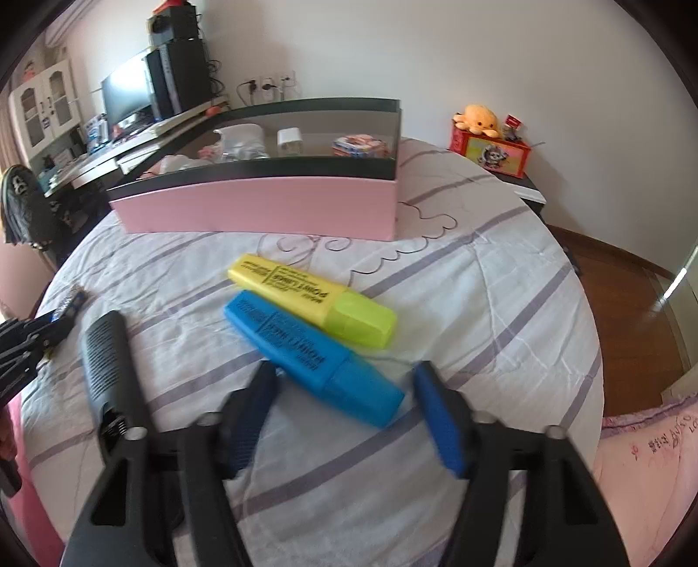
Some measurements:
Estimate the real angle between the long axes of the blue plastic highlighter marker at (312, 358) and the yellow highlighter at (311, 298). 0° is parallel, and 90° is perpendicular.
7°.
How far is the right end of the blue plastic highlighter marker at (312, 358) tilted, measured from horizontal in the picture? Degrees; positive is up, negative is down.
-37
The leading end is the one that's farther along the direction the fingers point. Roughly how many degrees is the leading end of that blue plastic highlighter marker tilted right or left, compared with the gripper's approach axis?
54° left.
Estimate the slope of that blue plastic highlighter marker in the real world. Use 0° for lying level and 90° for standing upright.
3°.
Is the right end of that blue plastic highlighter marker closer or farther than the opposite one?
Closer.
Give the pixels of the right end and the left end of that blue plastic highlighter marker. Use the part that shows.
(394, 415) and (234, 295)
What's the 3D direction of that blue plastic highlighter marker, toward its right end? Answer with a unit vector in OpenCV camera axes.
(0.78, 0.41, -0.48)
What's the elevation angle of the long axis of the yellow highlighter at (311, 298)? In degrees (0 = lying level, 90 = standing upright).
1°.
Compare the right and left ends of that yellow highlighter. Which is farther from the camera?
The left end.
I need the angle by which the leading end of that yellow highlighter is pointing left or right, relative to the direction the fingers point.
61° left.
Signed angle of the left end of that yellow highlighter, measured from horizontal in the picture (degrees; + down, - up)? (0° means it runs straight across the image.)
-26
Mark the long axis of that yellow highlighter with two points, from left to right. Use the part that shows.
(232, 260) and (391, 336)
